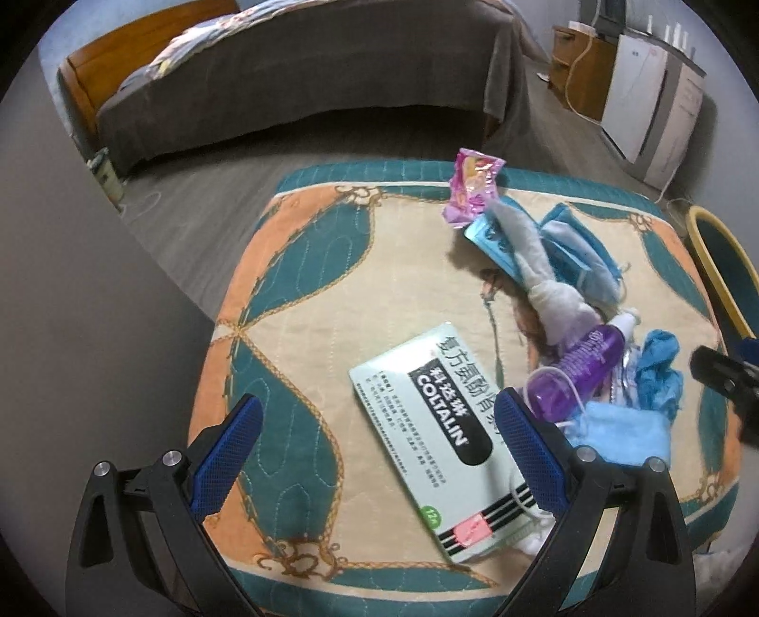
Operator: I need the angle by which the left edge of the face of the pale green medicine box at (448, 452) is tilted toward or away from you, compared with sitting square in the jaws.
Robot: away by 8 degrees
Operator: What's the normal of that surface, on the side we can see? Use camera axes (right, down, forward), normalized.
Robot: (-0.13, -0.53, -0.84)
